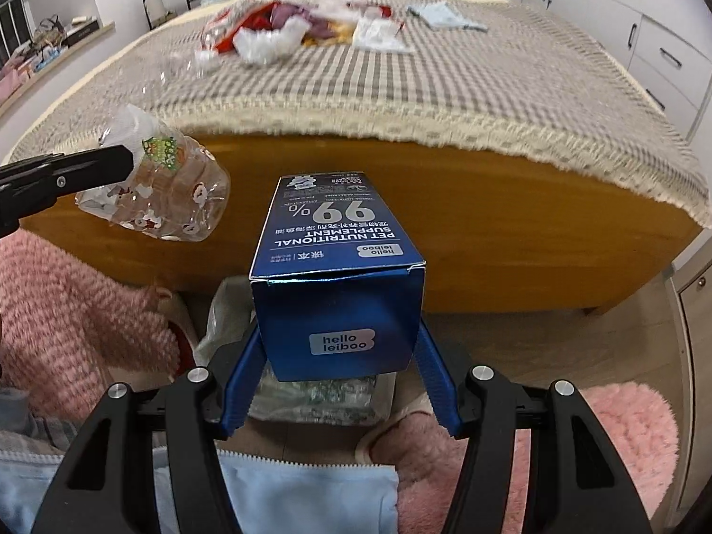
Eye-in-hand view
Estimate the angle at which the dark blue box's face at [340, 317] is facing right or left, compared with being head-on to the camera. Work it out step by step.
Normal (right, down, forward): (0.15, 0.48, -0.86)
Result: Right by 8 degrees.

